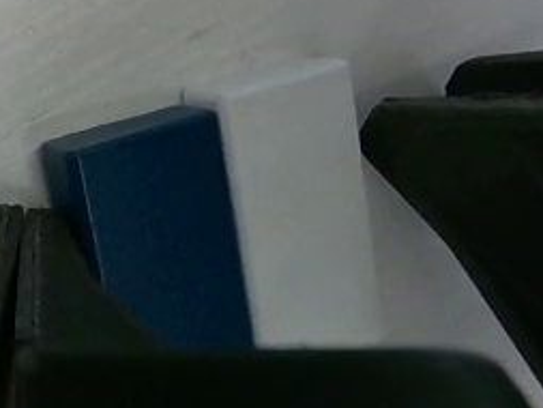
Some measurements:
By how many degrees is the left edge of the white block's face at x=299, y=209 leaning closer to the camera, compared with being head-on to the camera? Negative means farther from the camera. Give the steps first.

Normal (right, down, forward): [0.61, 0.16, -0.77]
Result: 40

